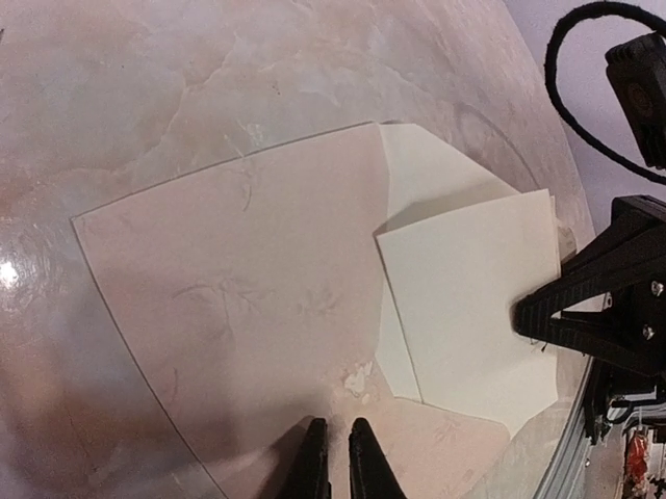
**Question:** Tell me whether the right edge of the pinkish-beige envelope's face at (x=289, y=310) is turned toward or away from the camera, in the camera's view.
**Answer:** away from the camera

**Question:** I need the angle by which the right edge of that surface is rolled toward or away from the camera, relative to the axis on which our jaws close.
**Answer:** away from the camera by 39°

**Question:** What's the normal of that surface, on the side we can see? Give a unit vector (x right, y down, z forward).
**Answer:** (0.62, -0.18, -0.76)

